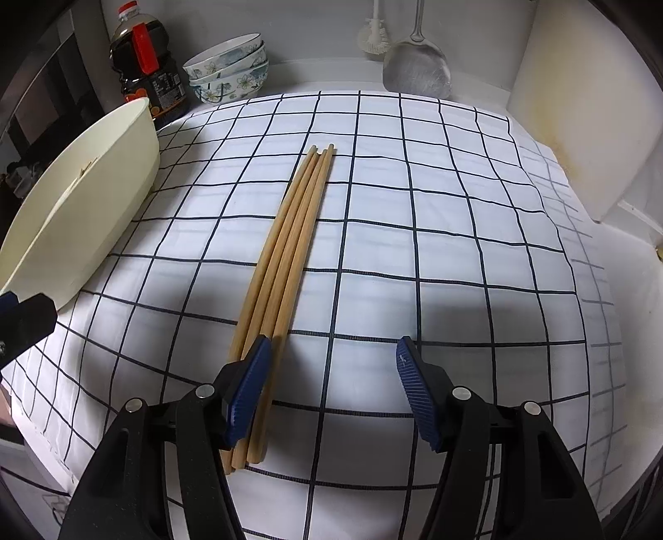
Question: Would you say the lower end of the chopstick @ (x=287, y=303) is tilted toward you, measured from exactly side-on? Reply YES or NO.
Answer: YES

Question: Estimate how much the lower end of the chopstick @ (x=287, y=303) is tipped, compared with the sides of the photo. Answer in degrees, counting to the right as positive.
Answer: -14

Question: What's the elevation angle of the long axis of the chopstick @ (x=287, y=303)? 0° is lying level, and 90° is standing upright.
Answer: 0 deg

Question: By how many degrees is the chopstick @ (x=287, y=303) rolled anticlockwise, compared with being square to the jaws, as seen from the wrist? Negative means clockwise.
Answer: -12

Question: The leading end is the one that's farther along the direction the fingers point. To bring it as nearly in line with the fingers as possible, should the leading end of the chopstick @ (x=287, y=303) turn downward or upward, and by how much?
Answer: turn it down by 48 deg

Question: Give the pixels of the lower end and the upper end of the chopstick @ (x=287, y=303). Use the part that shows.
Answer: (x=254, y=463) and (x=333, y=145)

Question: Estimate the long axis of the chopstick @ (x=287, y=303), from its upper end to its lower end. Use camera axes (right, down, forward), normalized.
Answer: (-0.16, 0.85, -0.50)

